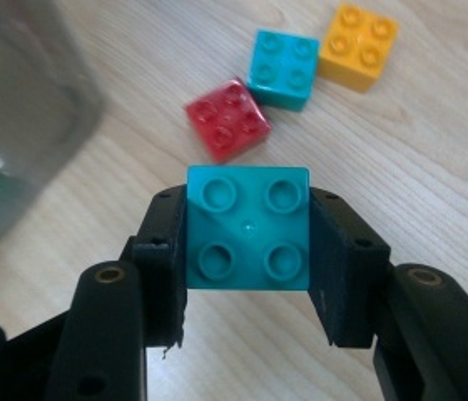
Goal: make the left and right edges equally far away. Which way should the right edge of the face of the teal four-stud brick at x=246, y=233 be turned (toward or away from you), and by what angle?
0°

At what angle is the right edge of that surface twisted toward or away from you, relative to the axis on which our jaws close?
6° toward

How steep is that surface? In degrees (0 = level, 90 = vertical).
6°

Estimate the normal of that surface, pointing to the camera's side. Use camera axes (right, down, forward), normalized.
(-0.03, -0.04, -1.00)

